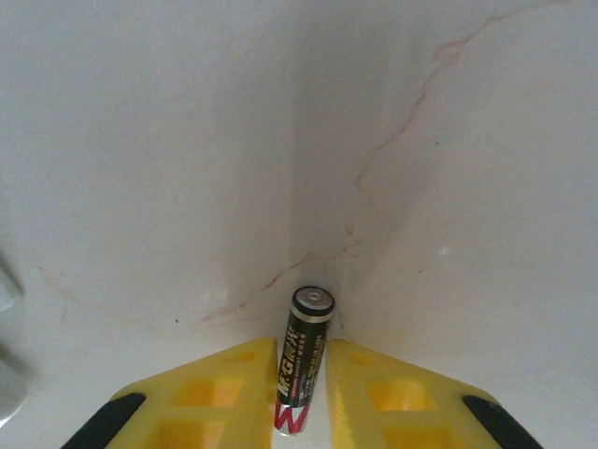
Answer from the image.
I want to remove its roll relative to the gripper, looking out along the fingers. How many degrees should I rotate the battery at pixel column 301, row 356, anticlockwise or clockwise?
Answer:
Turn it 8 deg anticlockwise.
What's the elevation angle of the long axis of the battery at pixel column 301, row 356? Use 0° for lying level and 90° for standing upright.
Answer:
0 deg.
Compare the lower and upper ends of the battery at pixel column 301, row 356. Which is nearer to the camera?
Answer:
Upper.
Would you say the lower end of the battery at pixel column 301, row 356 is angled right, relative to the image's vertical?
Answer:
No.
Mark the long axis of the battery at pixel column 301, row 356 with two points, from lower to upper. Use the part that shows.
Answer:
column 286, row 434 and column 315, row 287
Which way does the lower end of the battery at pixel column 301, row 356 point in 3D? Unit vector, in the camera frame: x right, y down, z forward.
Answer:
(-0.14, 0.90, 0.41)
